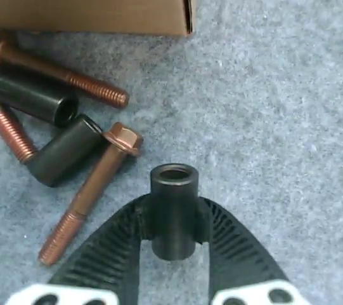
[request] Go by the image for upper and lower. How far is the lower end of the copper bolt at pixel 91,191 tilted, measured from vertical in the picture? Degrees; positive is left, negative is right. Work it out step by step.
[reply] Ends: lower 43,263; upper 133,130
Result: 34
